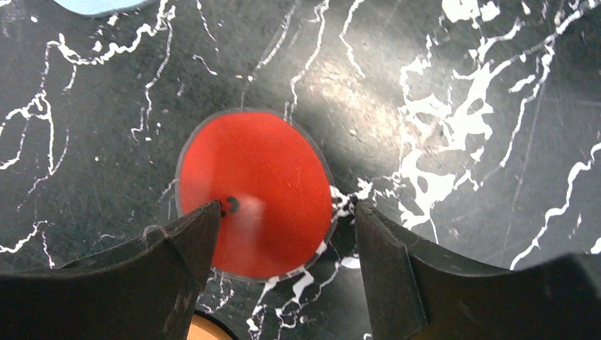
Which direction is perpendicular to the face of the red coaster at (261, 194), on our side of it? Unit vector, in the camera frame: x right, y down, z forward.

[-0.03, 0.17, -0.99]

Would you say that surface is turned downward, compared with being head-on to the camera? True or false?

True.

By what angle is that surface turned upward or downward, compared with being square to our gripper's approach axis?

40 degrees up.

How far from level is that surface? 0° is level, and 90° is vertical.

1 degree.

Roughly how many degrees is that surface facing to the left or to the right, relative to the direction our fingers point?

3 degrees left.

